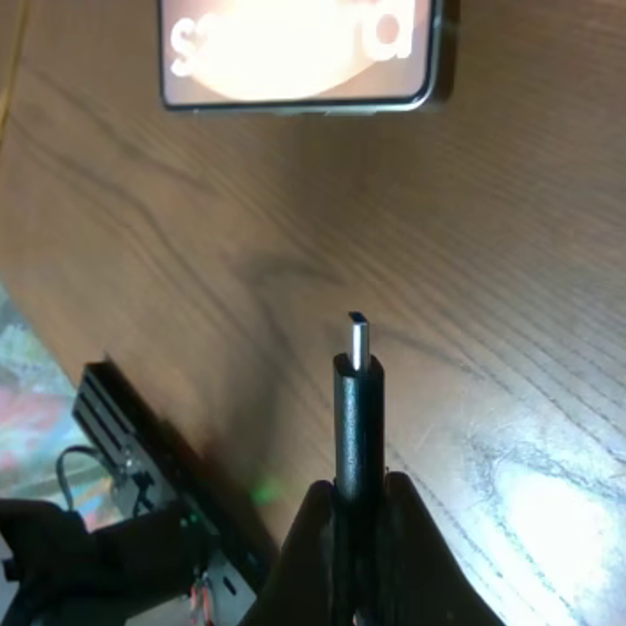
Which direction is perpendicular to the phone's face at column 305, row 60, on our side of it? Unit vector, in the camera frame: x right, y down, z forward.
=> x=-0.64, y=0.19, z=-0.75
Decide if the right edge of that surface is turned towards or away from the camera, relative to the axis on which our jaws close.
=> towards
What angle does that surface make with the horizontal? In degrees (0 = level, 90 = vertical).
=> 11°
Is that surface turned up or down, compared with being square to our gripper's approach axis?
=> up
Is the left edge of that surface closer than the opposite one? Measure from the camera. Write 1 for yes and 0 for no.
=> 0
